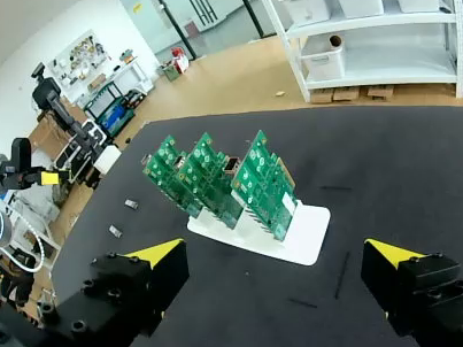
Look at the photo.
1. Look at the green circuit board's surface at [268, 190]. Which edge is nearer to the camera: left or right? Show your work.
Normal (right, down, forward): [0.75, 0.08, -0.66]
Result: the left edge
